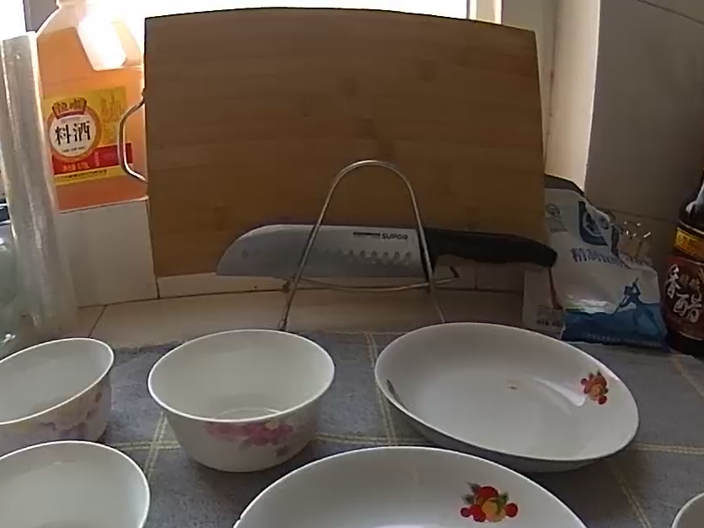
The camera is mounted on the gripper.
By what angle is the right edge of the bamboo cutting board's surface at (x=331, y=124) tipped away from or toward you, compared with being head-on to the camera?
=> 8° away
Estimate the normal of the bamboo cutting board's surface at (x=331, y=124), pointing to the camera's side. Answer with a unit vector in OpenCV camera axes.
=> [0.16, -0.01, -0.99]
